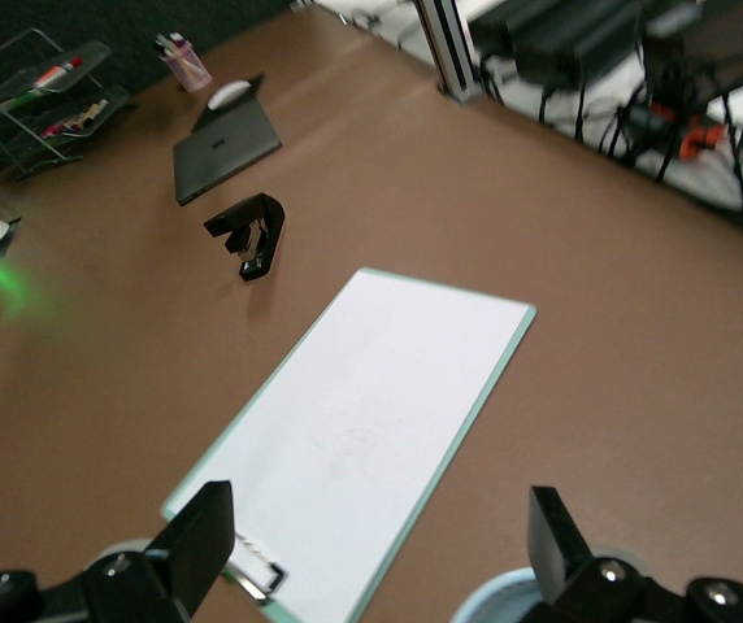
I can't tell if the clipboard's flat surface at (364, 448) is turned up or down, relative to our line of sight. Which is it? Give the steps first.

Normal (right, down, forward): x=-0.41, y=-0.65, z=-0.64
Result: Up

